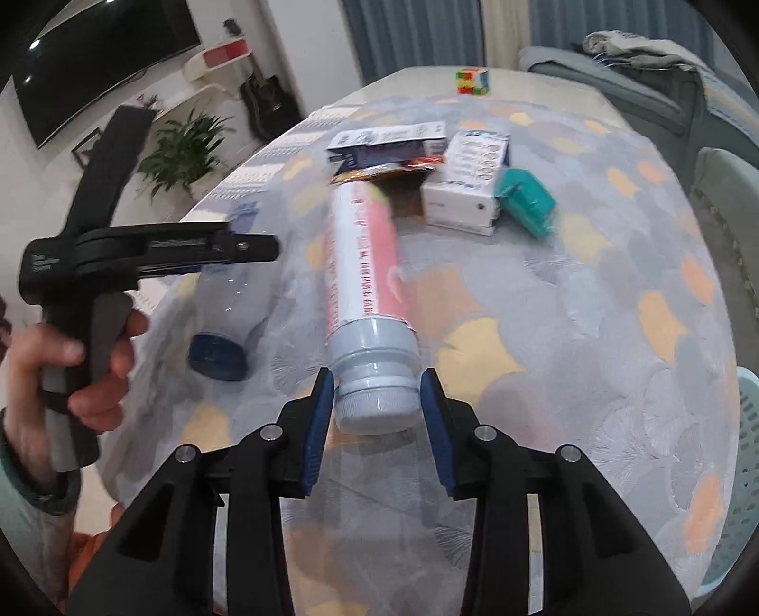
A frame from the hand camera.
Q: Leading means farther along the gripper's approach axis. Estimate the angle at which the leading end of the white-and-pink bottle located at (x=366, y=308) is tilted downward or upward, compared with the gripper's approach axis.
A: 42° up
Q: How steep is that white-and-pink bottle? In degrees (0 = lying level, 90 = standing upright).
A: 4°
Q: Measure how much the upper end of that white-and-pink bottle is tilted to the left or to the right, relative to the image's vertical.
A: 5° left
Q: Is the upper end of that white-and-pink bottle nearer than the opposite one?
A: no
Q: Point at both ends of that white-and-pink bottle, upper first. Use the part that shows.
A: (x=355, y=181) and (x=379, y=434)
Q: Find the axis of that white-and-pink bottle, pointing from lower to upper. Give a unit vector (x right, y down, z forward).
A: x=-0.10, y=-0.83, z=0.55
